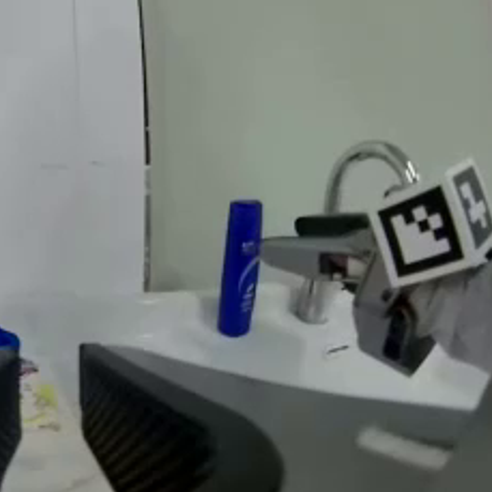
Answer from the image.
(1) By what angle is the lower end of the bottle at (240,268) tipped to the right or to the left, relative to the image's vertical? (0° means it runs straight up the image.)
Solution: left by 6°
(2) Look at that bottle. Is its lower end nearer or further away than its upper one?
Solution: further away
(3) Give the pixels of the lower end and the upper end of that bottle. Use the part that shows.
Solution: (231,337) and (245,200)
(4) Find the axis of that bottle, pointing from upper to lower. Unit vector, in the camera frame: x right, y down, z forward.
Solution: [-0.08, 0.96, 0.25]
